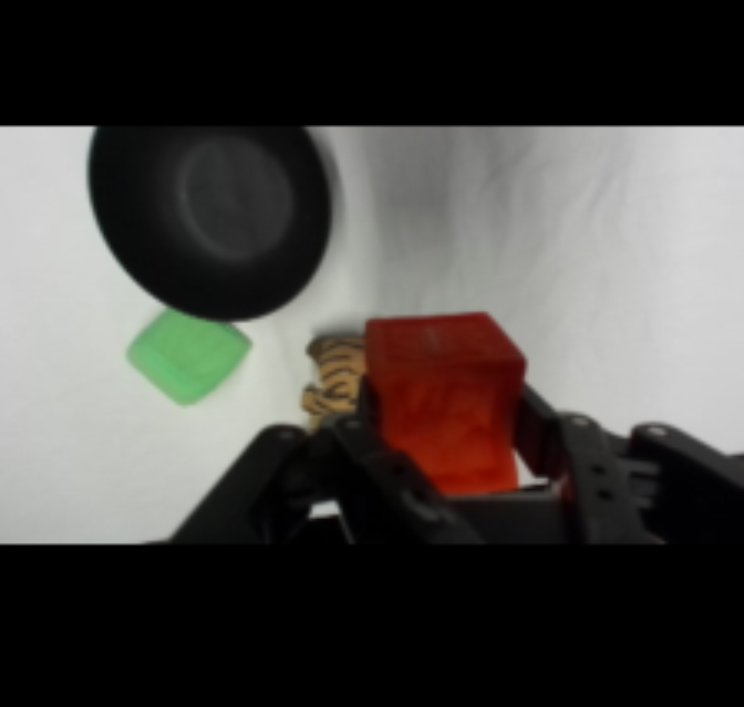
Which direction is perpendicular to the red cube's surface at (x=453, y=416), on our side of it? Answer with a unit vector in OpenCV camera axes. (0.04, 0.32, -0.95)
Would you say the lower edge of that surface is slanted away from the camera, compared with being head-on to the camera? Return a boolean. True
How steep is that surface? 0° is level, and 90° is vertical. 8°.
